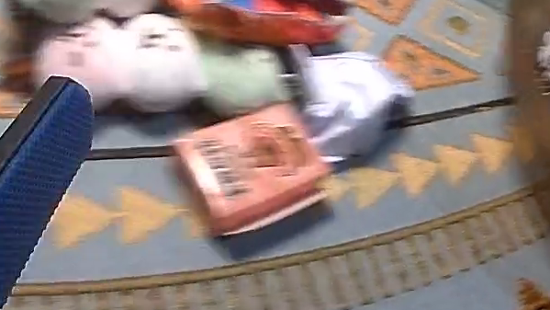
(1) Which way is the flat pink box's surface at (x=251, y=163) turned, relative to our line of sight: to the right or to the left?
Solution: right
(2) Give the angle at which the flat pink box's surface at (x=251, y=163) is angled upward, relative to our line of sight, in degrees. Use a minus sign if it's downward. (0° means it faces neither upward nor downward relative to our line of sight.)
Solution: 29
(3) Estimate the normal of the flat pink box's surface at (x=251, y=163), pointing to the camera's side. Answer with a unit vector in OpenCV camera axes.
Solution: (0.25, -0.48, -0.84)
